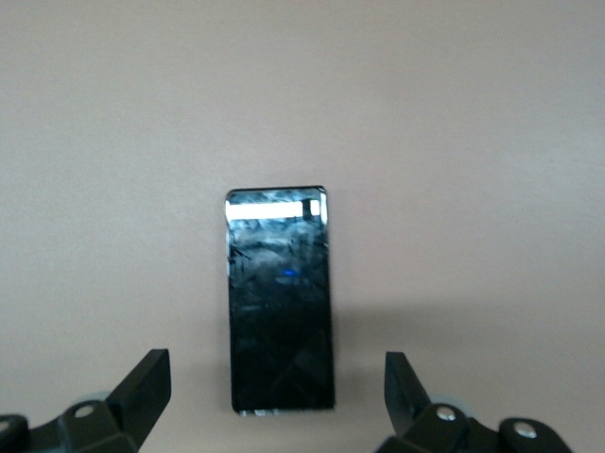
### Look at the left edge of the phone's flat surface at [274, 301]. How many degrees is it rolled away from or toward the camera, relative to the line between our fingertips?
2° toward the camera

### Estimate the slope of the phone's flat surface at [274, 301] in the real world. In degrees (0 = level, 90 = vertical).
1°

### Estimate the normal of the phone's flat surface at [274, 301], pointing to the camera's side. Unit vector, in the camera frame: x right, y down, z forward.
[0.04, -0.08, -1.00]

